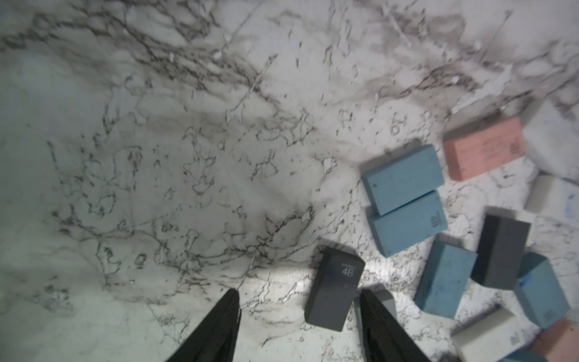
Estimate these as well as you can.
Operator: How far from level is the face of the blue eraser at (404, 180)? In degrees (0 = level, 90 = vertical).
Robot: 1 degree
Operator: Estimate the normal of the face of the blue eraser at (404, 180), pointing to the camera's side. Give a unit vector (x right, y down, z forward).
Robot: x=0.06, y=0.10, z=-0.99
